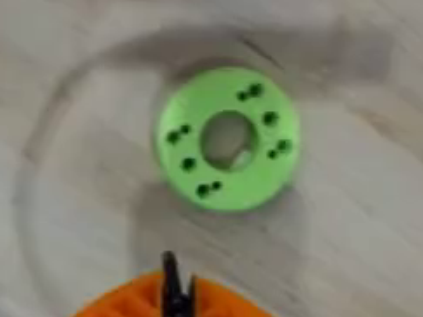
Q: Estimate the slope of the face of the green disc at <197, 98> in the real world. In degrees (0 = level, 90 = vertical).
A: 0°
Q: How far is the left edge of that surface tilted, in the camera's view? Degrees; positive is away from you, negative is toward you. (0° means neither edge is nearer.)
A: -5
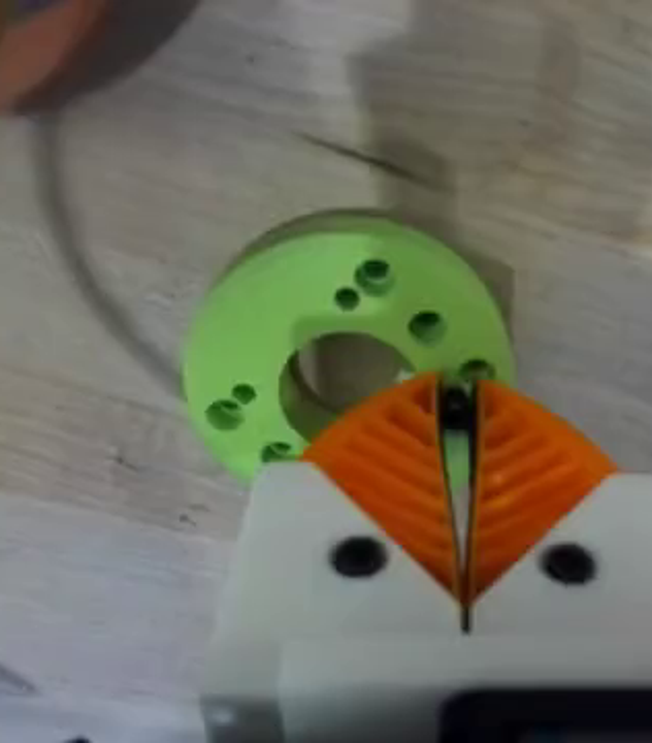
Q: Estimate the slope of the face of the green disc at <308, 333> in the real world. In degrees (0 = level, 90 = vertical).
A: 1°
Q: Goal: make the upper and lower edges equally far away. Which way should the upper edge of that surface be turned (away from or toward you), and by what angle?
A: Turn it away from me by 26°
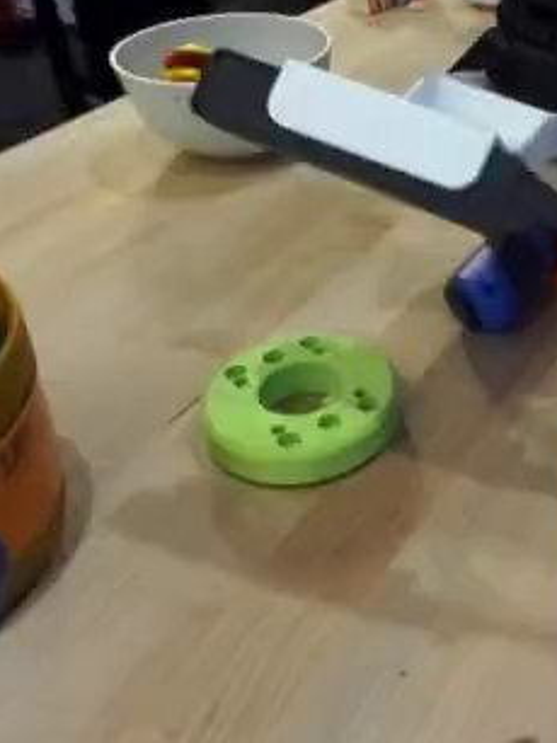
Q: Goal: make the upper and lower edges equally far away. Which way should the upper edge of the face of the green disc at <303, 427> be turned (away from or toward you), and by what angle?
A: Turn it toward me by 47°
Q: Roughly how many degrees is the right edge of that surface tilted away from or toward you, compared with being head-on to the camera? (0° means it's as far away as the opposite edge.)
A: Toward me by 12°
